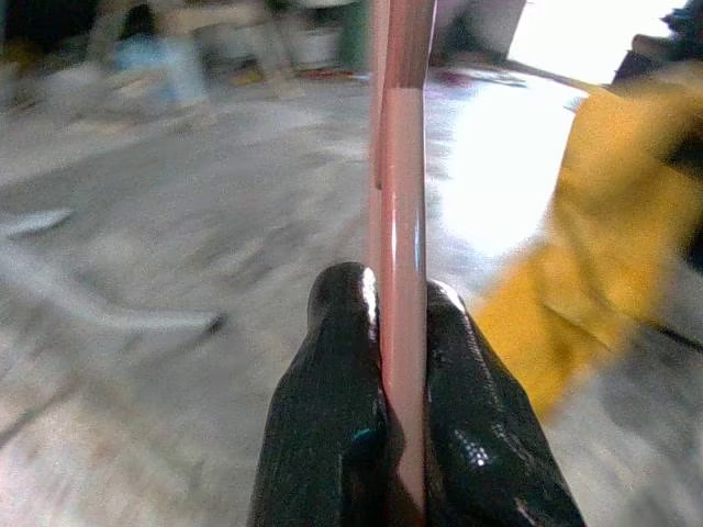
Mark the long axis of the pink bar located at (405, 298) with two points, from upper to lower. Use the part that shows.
(399, 88) and (409, 525)
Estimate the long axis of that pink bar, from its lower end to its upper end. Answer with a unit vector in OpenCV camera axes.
[0.02, -0.95, 0.32]
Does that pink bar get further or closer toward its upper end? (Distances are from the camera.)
Further.
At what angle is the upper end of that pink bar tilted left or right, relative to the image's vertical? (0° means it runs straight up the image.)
Left by 1°.
